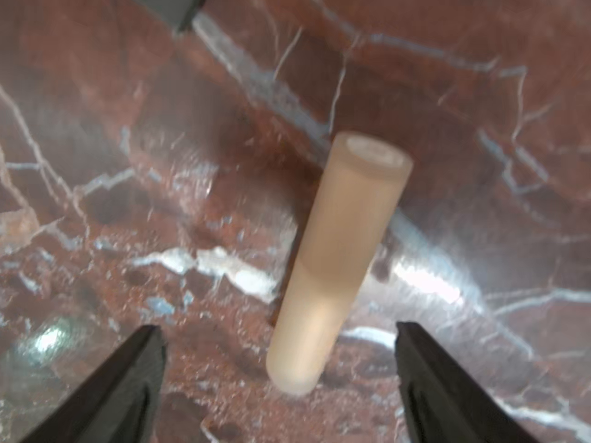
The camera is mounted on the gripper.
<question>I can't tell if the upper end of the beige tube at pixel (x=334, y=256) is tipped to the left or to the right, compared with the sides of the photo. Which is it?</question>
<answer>right</answer>
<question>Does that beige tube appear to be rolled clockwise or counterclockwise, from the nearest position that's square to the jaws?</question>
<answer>CW</answer>
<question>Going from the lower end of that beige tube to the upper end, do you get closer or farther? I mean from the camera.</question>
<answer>closer</answer>
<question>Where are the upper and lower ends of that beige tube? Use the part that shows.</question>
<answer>(x=381, y=140) and (x=281, y=389)</answer>
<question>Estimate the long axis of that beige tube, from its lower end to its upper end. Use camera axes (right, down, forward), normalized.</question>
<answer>x=0.29, y=-0.80, z=-0.52</answer>
